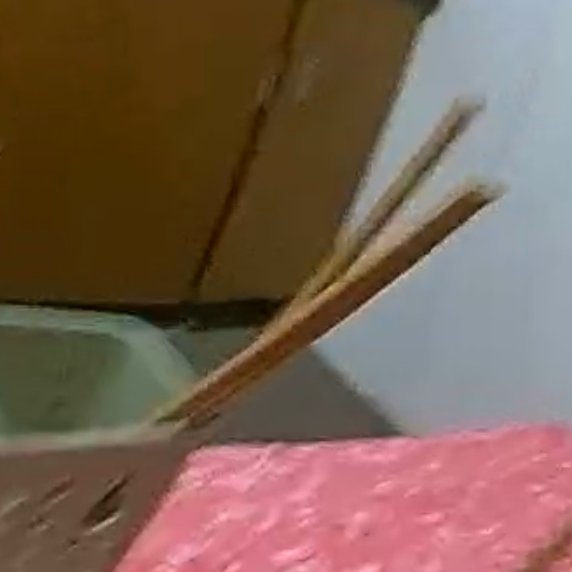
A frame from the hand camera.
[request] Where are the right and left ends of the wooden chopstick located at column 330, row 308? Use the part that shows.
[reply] column 492, row 179 and column 159, row 428
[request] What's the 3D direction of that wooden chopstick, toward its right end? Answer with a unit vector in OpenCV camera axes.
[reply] (0.75, -0.54, -0.37)
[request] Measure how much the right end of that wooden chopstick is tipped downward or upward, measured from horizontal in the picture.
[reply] upward by 37 degrees
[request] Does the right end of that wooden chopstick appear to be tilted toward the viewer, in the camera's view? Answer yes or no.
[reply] yes
